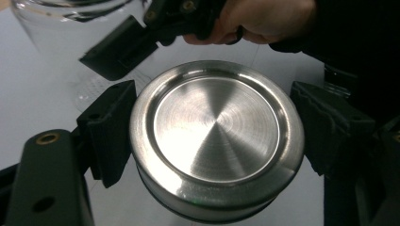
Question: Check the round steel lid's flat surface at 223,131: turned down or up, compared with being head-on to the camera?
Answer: up

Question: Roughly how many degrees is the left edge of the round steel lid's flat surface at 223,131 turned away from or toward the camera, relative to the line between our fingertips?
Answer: toward by 1 deg

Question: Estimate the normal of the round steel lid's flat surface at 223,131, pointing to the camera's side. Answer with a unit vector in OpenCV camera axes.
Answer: x=0.02, y=-0.50, z=-0.87

